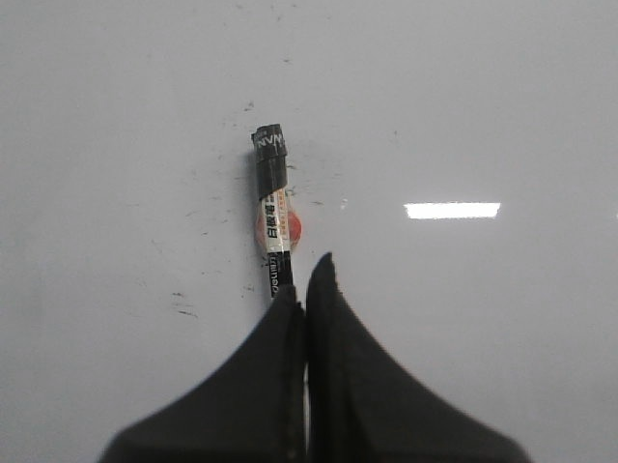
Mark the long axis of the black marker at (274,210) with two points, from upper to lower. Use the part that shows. (267,124) and (281,295)
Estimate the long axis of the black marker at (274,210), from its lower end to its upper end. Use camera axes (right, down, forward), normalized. x=-0.09, y=-1.00, z=-0.01
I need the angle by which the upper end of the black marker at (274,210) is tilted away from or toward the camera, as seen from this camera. 3° away
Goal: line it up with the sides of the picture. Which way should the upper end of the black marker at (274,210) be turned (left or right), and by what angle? Turn it 5° right
